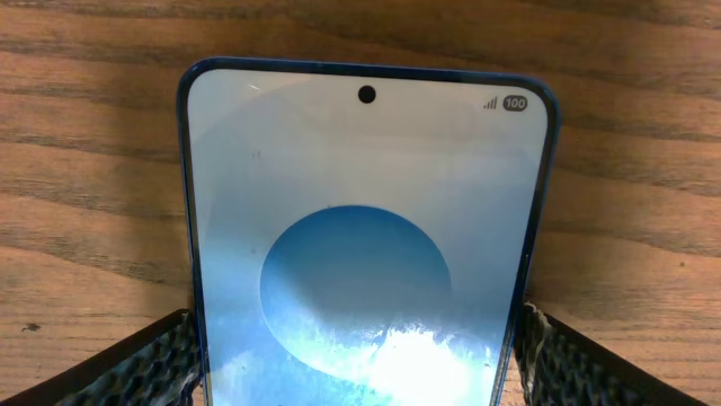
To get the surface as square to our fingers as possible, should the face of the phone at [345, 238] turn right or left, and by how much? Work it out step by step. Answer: Normal (right, down, forward): x=-0.01, y=0.29, z=-0.96
Fingers: x=0.01, y=-0.44, z=0.90
Result: 0°.
